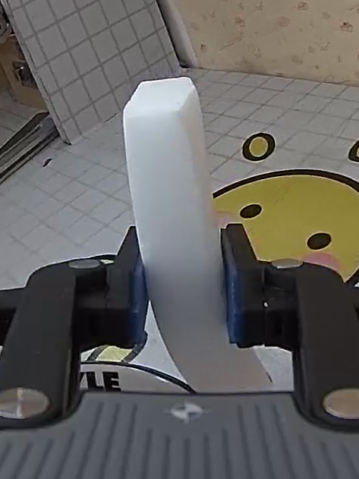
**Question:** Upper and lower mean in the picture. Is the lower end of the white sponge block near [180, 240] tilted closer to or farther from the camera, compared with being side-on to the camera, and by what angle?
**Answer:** 19° farther

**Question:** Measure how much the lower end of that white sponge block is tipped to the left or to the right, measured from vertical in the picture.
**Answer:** 11° right

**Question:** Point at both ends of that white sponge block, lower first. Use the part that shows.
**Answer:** [210, 399] and [151, 81]

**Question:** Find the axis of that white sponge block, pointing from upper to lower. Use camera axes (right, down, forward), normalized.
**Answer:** [0.17, 0.94, 0.30]

